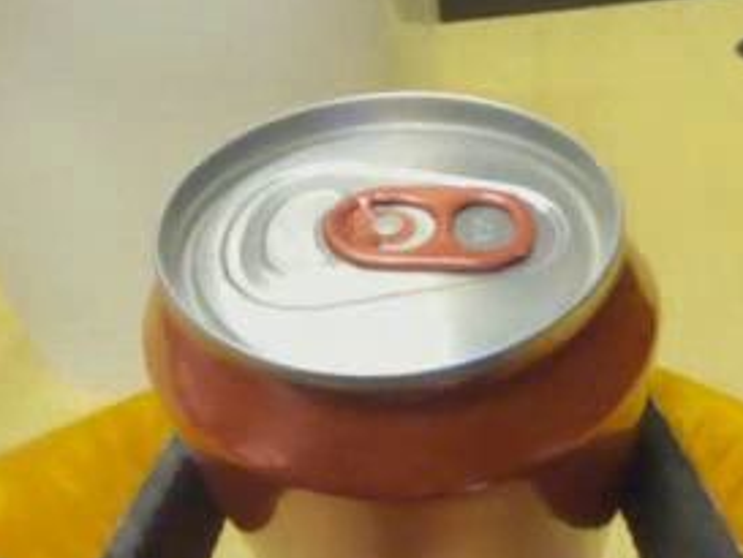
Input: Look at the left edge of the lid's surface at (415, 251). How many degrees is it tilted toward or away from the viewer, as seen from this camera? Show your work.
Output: Normal (right, down, forward): x=-0.11, y=-0.52, z=-0.85
Result: Away by 5°.
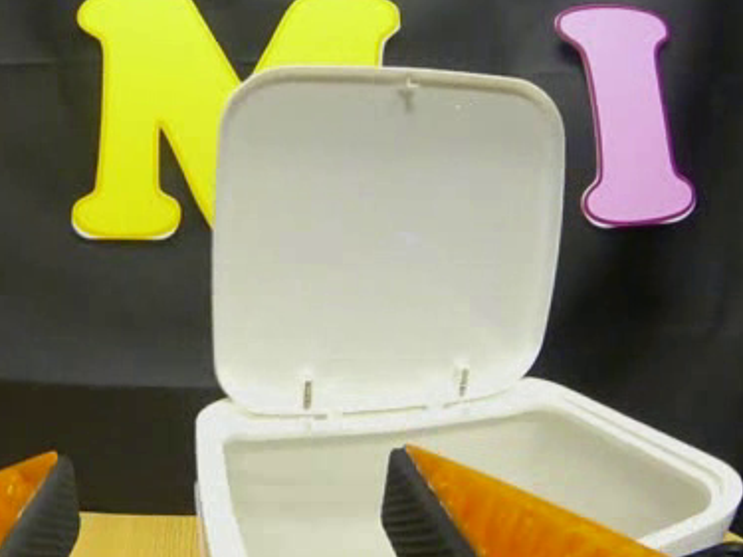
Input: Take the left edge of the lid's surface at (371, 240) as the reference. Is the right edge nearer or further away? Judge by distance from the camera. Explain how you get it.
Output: Normal (right, down, forward): x=0.28, y=0.27, z=-0.92
Result: Further away.
